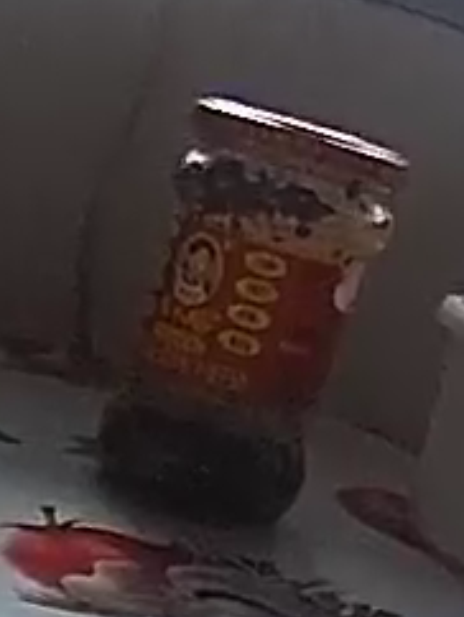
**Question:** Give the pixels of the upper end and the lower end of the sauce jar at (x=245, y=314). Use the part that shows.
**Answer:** (x=300, y=117) and (x=190, y=515)

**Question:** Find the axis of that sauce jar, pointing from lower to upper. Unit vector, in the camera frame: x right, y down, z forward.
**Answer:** (0.26, -0.95, -0.15)

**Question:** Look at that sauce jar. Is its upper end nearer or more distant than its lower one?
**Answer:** Nearer.

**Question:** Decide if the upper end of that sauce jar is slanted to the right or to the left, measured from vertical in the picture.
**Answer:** Right.

